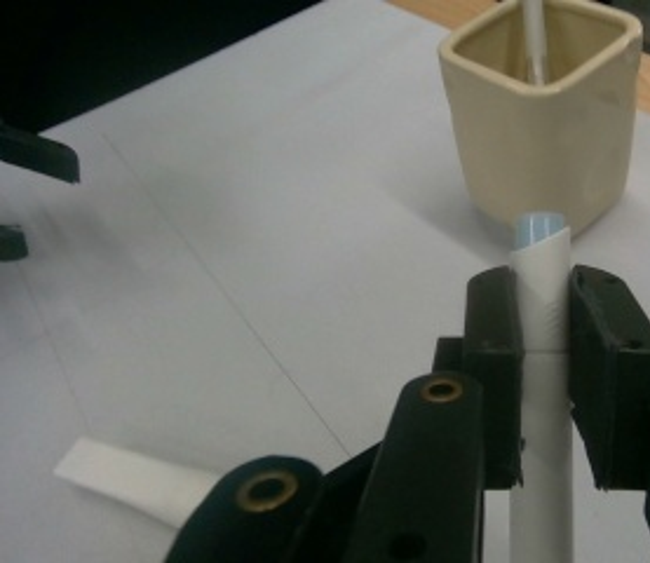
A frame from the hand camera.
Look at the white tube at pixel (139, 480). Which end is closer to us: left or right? right
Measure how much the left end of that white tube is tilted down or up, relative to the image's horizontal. up by 20°
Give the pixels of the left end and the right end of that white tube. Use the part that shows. (66, 454) and (204, 505)
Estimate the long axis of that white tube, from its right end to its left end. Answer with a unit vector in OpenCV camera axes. (-0.80, -0.16, 0.57)
